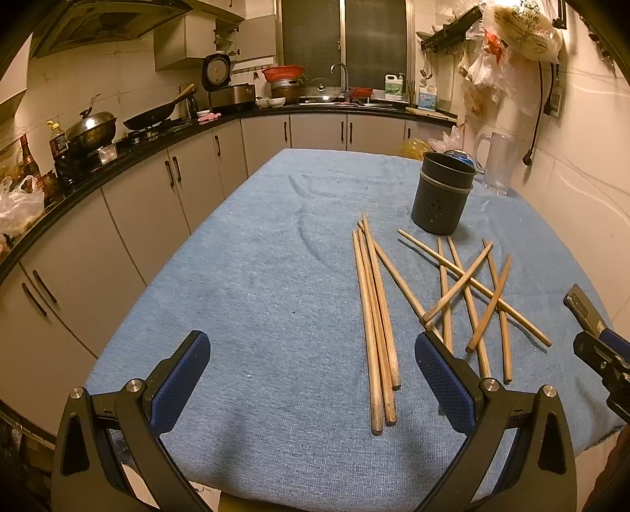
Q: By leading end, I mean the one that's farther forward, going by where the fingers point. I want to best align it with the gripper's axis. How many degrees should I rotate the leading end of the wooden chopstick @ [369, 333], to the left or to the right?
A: Turn it left by 3 deg.
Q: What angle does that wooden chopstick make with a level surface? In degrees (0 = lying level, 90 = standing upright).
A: 2 deg.
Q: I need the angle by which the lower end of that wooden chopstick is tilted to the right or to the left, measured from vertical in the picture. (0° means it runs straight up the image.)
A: Right by 7 deg.
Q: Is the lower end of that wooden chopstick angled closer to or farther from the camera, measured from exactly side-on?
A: Closer.
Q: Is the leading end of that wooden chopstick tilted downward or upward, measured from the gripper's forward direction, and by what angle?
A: Up by 24 deg.
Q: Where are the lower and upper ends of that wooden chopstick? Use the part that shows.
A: [378, 434] and [354, 230]
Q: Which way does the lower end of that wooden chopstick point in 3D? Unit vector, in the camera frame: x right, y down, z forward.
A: (-0.04, 0.60, -0.80)
